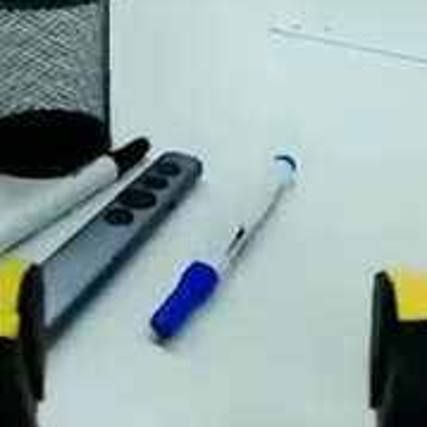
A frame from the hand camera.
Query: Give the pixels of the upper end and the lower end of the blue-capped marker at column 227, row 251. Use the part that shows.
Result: column 297, row 162 and column 154, row 336
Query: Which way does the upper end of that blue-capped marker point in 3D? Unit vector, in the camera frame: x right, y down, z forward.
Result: x=0.45, y=-0.49, z=0.75
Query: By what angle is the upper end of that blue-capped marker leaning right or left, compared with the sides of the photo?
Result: right by 40°
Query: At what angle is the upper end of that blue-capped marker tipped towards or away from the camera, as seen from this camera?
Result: away from the camera by 49°
